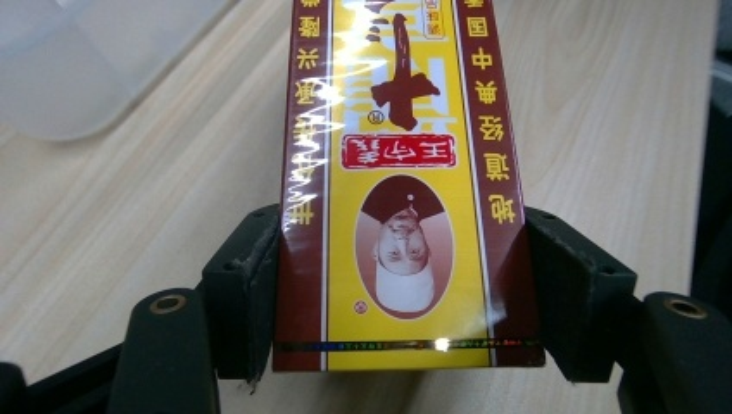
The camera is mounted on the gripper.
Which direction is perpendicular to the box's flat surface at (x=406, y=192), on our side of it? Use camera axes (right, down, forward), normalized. x=0.02, y=-0.31, z=-0.95
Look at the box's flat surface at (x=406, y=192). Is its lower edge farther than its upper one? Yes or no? No
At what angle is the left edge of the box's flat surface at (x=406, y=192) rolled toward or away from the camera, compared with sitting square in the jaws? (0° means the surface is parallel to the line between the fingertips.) Toward the camera by 1 degree
